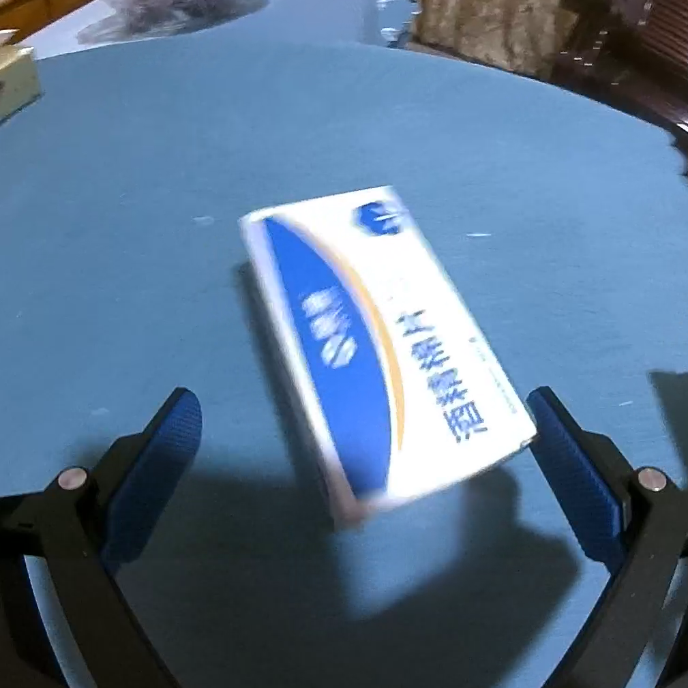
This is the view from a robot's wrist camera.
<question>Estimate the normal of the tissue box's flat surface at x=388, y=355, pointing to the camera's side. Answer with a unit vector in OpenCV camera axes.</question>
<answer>x=0.02, y=-0.46, z=-0.89</answer>
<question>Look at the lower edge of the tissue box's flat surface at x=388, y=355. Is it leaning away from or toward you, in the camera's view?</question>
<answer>toward</answer>
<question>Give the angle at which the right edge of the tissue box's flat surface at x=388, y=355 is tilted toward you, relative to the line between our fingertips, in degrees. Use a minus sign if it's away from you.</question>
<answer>-3</answer>
